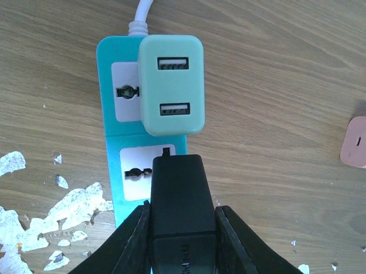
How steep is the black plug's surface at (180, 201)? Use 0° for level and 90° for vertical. 68 degrees
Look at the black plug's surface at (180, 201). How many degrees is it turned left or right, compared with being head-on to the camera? 2 degrees left
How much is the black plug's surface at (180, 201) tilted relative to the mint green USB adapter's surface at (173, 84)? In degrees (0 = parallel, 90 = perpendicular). 67 degrees
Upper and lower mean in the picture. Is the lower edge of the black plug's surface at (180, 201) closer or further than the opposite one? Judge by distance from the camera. Closer
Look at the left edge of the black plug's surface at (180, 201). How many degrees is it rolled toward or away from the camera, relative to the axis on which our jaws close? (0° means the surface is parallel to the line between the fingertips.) 0 degrees
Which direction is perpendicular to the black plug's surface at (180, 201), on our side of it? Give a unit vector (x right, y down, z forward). (-0.01, -0.84, -0.54)
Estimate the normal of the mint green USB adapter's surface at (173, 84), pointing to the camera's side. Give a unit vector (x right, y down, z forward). (0.18, 0.15, -0.97)
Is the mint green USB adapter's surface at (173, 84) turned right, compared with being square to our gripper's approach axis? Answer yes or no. Yes
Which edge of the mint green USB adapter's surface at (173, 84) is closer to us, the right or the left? Left
